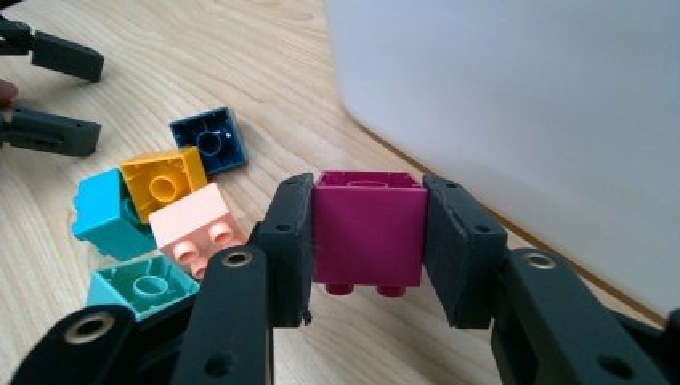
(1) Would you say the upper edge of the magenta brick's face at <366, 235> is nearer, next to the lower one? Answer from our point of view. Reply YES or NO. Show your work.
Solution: Normal (right, down, forward): [-0.07, 0.21, -0.98]
Result: YES
